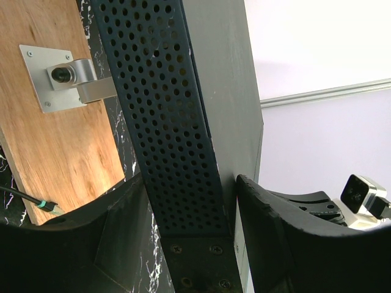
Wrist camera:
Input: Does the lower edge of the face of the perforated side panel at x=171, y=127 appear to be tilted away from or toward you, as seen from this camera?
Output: away
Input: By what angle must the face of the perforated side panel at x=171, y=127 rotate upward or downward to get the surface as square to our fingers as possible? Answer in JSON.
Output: {"turn": "down", "degrees": 30}
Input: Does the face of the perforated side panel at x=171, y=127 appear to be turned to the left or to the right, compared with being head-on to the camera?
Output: left
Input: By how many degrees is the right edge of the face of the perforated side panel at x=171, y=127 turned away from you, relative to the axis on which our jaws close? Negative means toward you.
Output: -16
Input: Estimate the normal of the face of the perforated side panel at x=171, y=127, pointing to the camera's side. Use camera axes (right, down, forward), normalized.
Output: [-0.28, 0.32, -0.91]
